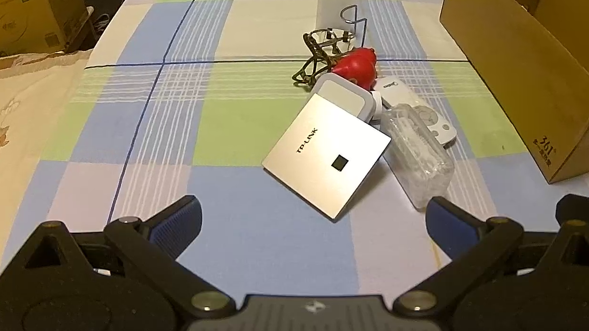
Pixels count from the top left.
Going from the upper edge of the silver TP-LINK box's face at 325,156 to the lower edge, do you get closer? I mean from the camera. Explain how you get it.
Normal (right, down, forward): x=-0.31, y=-0.26, z=-0.91
Result: Yep.

